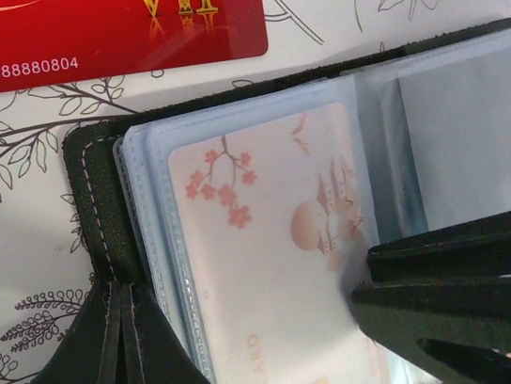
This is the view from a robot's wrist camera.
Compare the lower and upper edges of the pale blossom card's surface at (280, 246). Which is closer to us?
The upper edge.
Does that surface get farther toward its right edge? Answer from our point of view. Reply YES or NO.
YES
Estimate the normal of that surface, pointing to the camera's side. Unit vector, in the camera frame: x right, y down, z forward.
[0.59, 0.10, -0.80]
